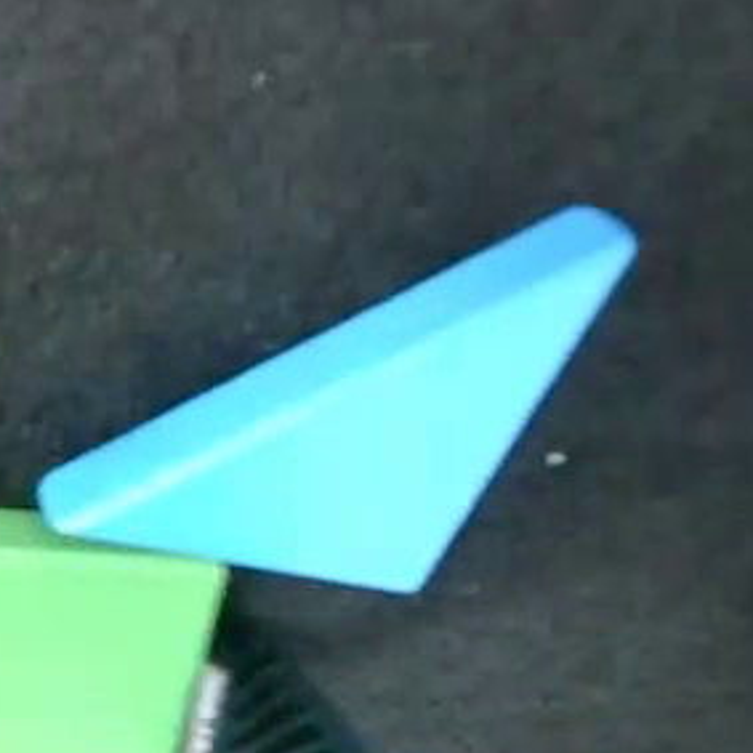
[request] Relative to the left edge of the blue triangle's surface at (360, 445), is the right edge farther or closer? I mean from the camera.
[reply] farther
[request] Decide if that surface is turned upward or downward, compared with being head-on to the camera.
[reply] down
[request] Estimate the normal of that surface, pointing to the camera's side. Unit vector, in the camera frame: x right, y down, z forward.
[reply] [0.33, 0.45, -0.83]
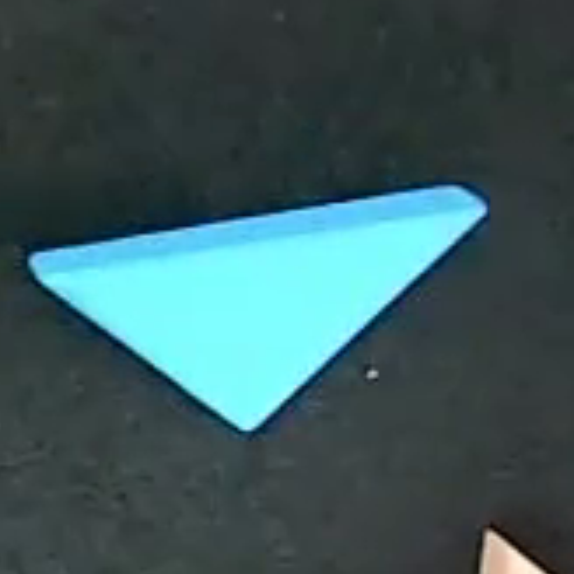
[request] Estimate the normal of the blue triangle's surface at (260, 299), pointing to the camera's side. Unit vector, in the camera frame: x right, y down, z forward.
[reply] [0.36, 0.30, -0.88]
